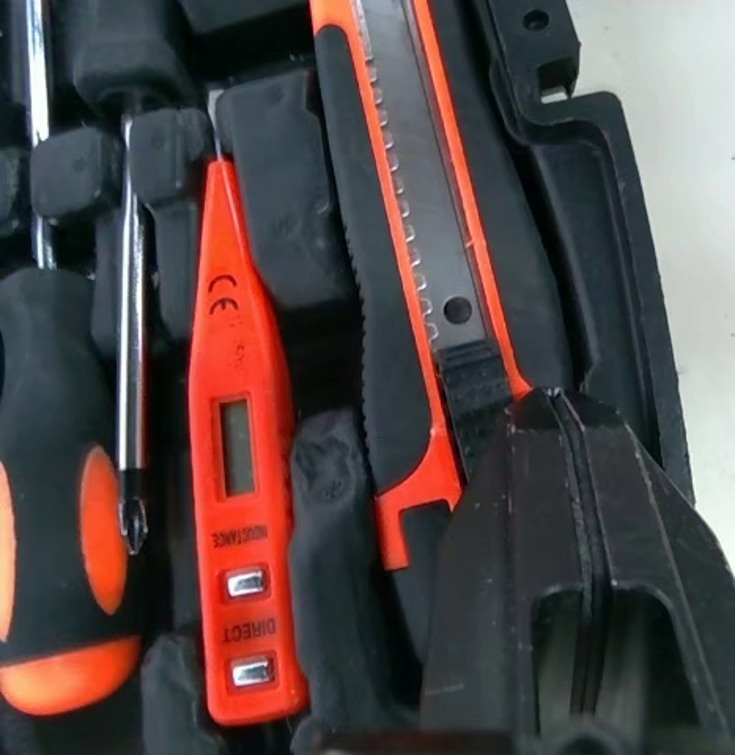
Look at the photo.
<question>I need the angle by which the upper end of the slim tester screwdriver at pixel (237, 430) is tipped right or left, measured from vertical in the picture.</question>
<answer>left by 3°</answer>
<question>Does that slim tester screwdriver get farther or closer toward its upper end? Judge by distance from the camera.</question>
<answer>farther</answer>
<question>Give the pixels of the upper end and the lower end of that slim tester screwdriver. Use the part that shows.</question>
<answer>(225, 149) and (254, 723)</answer>
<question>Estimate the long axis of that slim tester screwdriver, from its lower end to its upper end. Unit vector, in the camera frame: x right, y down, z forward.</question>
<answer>(-0.10, -0.95, 0.31)</answer>
